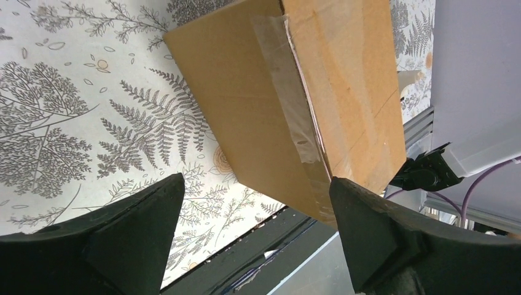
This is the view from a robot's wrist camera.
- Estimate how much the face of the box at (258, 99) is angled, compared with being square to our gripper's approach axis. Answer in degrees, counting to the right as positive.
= -44
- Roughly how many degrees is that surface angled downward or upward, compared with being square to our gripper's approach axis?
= Down by 2 degrees
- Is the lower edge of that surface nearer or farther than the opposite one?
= Farther
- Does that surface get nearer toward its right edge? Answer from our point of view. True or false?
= True
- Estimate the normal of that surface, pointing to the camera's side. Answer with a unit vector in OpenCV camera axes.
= (-0.70, 0.56, -0.45)
